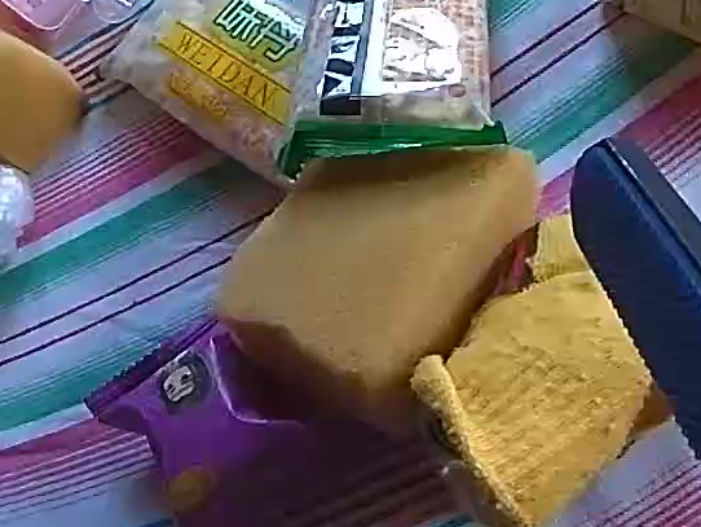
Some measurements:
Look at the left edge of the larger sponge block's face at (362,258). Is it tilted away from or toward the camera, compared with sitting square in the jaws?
Away from the camera
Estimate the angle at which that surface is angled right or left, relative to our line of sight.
Left by 25 degrees
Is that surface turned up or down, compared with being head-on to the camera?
Up
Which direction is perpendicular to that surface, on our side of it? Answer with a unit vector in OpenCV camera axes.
(-0.39, -0.46, -0.80)
